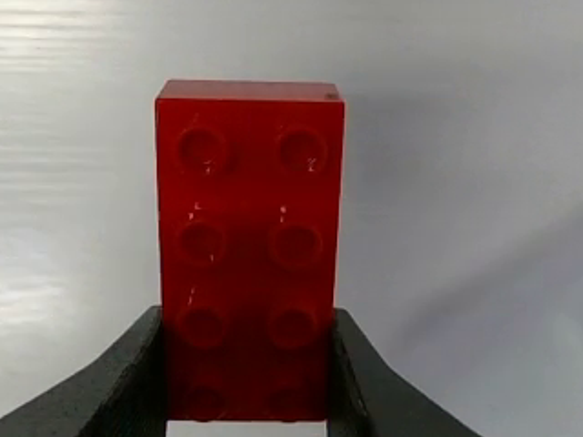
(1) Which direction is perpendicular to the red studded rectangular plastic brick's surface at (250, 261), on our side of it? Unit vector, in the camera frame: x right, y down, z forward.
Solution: x=0.09, y=0.30, z=-0.95
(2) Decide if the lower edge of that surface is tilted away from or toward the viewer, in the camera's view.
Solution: Away
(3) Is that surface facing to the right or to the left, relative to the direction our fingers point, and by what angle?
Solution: 6° right
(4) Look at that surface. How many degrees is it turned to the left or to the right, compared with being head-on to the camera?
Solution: 2° right
